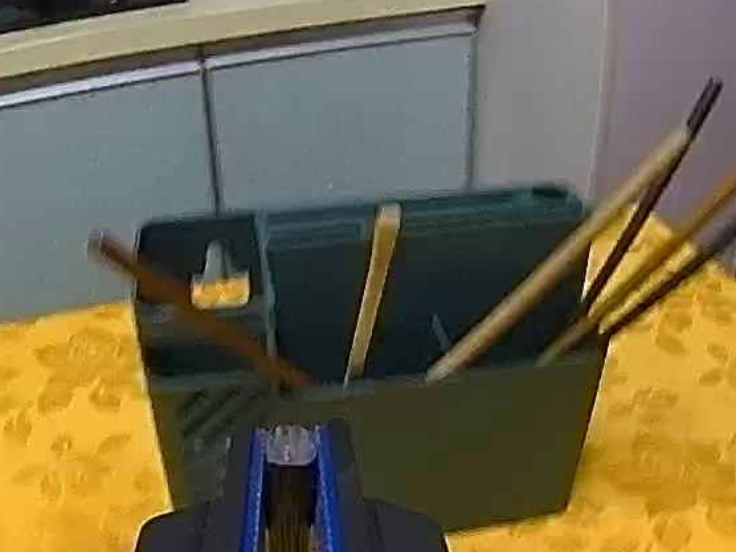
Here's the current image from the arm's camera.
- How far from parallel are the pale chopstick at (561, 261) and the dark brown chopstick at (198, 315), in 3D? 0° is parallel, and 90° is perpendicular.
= 67°
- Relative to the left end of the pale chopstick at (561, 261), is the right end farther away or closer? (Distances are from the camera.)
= closer
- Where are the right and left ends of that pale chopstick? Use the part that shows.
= (685, 133) and (431, 384)
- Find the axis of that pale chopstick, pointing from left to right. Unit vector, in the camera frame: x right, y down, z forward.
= x=0.59, y=-0.65, z=-0.49
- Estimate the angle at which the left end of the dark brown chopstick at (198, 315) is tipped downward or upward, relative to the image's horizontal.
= up by 36°
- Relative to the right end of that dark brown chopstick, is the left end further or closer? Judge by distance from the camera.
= closer
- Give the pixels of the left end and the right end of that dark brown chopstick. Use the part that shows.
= (90, 237) and (307, 392)
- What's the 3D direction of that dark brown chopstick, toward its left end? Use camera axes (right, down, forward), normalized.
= x=-0.46, y=-0.46, z=-0.75
